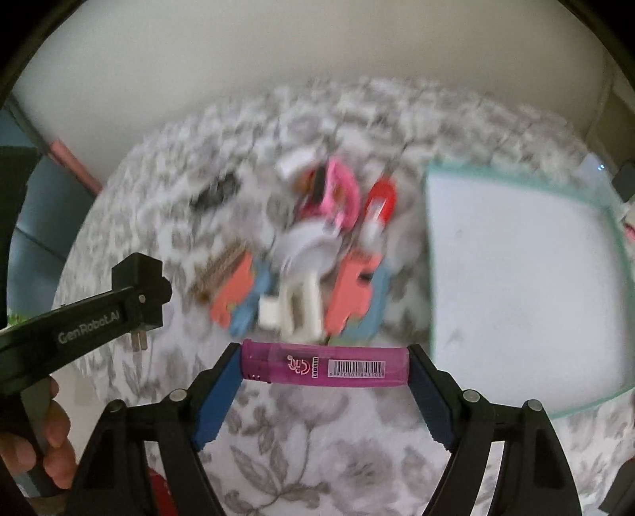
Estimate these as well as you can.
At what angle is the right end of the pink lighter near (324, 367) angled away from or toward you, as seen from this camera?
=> Toward by 6 degrees
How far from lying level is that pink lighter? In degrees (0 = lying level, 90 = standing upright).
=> 6 degrees
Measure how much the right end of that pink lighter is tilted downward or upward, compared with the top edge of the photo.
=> Down by 2 degrees
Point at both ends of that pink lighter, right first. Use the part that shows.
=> (409, 366) and (240, 360)
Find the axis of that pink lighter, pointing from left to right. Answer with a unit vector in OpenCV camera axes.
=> x=0.99, y=-0.01, z=-0.13
